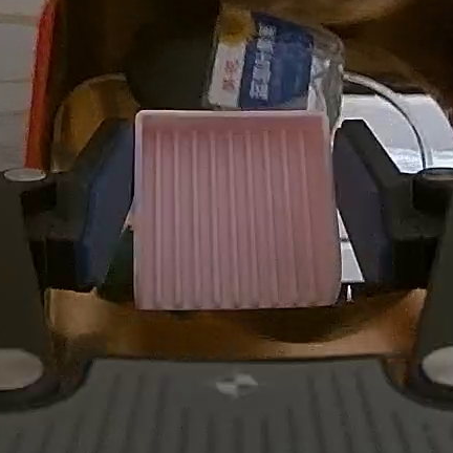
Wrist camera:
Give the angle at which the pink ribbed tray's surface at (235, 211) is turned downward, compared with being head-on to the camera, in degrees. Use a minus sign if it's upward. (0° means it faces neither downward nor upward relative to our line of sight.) -8
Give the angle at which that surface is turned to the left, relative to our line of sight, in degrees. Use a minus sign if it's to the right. -1
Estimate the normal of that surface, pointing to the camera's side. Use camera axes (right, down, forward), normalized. x=0.01, y=-0.11, z=-0.99
